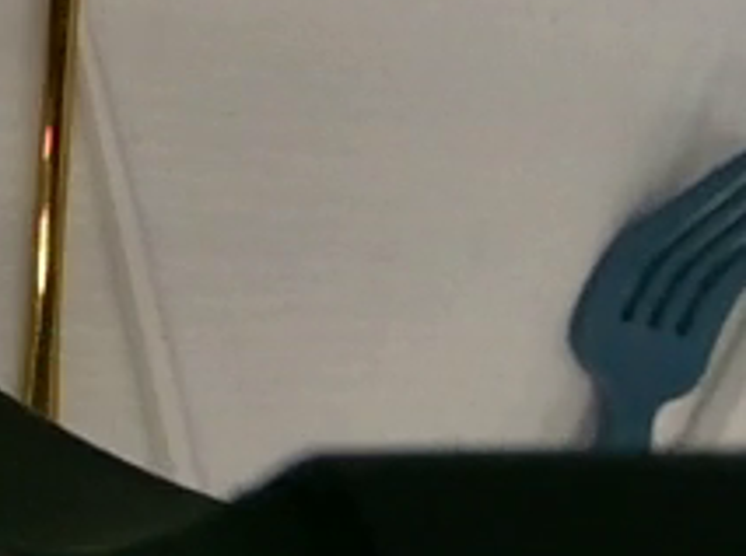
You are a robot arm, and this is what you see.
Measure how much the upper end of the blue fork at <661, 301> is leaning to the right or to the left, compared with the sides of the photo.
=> To the right by 23°.
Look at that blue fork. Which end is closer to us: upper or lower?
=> The upper end.
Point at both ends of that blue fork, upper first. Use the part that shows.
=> <724, 150> and <600, 448>
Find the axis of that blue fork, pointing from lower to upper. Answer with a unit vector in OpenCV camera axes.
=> (0.32, -0.92, -0.22)
